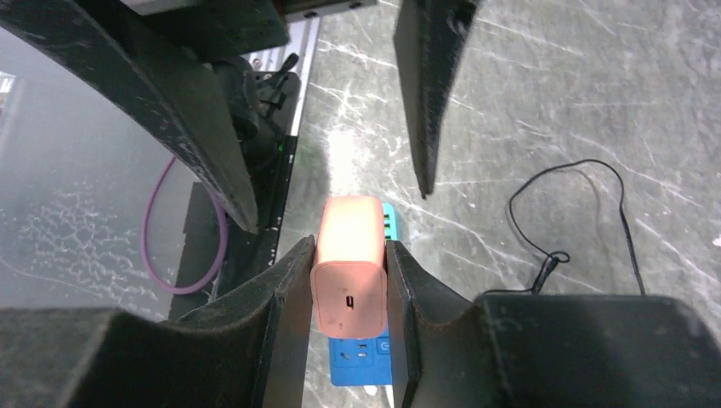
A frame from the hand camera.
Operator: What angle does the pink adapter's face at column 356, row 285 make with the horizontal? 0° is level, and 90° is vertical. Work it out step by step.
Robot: Normal (right, down, forward): [-0.04, 0.55, -0.83]
Up: [-0.22, -0.22, -0.95]
Result: 47°
